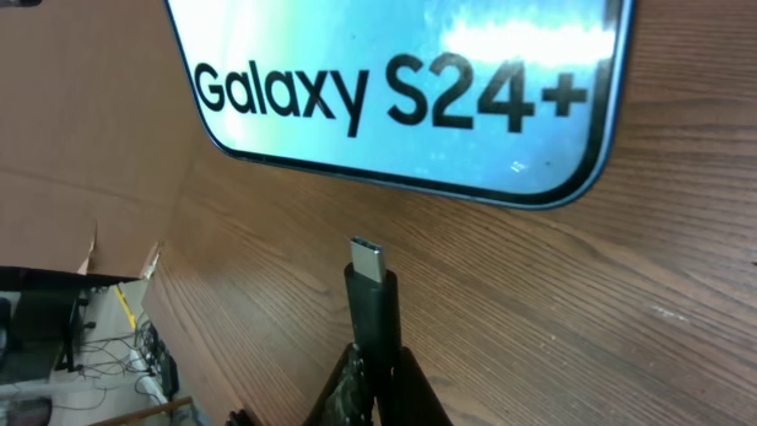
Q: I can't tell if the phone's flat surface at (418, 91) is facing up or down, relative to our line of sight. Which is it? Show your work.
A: Normal (right, down, forward): [-0.57, 0.39, -0.72]
Result: Down.
